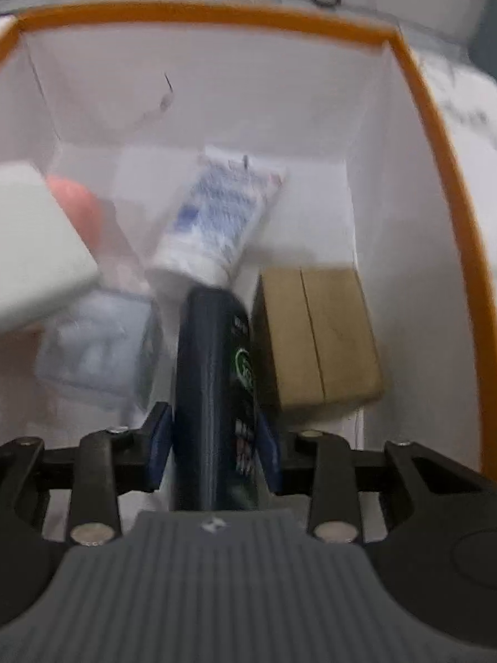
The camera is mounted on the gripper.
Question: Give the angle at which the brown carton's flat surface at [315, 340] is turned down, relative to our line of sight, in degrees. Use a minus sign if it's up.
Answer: -21

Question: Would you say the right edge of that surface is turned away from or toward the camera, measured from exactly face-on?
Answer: Away

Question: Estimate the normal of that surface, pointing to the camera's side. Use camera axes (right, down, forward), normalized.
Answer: (0.07, -0.37, -0.92)

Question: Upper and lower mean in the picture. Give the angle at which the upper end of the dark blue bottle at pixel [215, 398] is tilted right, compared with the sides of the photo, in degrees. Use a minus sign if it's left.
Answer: 3

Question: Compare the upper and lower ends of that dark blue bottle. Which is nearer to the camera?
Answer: Lower

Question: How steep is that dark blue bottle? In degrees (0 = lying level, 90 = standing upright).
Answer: 18°

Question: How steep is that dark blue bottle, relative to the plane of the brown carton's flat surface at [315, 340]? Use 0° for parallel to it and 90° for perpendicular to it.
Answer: 17°

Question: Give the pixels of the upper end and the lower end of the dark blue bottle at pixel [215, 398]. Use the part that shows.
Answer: [221, 285] and [209, 511]

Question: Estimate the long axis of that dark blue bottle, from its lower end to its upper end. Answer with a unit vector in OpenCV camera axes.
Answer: (0.00, -0.78, 0.63)

